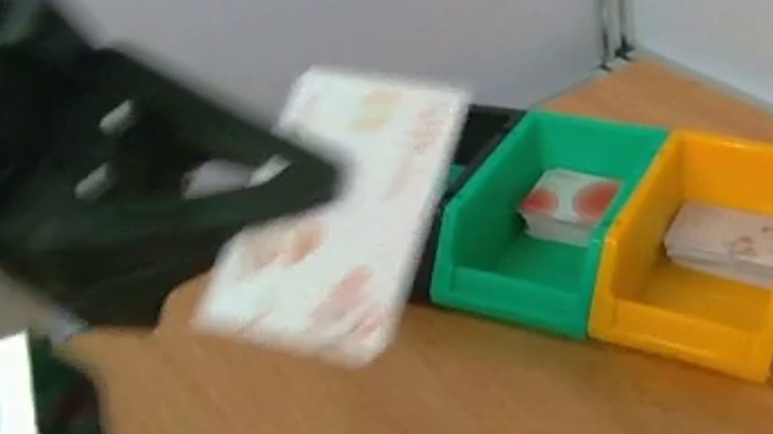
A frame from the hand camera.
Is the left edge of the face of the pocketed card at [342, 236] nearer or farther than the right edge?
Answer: farther
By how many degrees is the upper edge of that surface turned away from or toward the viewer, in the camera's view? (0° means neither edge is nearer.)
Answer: 29° away
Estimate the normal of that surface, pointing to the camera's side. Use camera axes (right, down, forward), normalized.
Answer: x=-0.25, y=-0.48, z=-0.84
